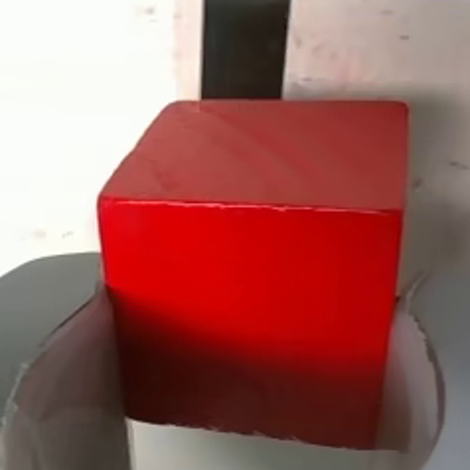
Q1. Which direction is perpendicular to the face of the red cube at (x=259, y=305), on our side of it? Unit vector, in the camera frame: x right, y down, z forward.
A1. (-0.15, 0.40, -0.90)

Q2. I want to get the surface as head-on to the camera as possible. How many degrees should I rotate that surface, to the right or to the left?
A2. turn it 8 degrees right

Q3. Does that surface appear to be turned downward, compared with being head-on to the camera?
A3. yes

